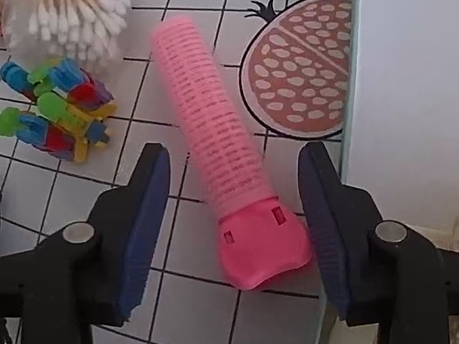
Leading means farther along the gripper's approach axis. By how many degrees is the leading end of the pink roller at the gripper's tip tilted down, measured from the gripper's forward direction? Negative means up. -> -35
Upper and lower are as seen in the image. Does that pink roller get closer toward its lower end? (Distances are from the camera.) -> yes
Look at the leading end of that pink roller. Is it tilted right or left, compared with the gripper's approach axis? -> left
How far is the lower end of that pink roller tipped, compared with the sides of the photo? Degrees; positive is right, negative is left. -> 23
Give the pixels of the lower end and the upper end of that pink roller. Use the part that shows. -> 279,279 and 169,19
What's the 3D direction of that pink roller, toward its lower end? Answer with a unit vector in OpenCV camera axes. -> x=0.36, y=0.86, z=-0.36
